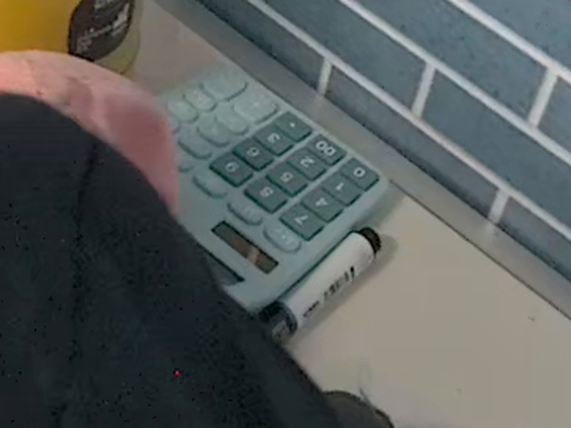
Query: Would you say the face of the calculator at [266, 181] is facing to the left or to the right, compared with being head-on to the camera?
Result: To the right
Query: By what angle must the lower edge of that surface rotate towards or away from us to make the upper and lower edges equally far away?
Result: Turn it 49° away from us
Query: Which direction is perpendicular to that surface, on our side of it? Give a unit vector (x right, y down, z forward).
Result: (0.25, -0.71, -0.66)
